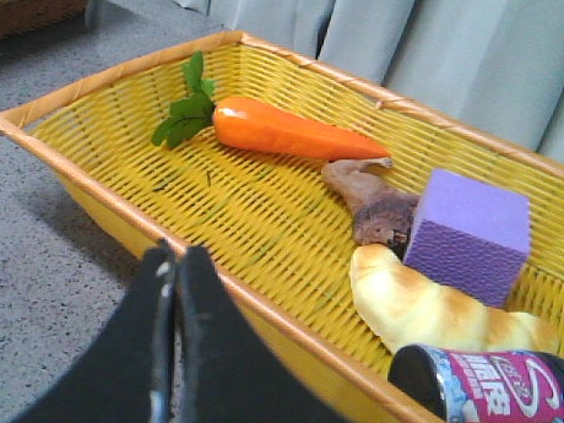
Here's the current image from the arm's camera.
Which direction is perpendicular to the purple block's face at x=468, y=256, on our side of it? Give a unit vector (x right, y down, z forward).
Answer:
[-0.32, 0.54, -0.78]
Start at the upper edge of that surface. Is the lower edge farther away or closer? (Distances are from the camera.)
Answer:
farther away
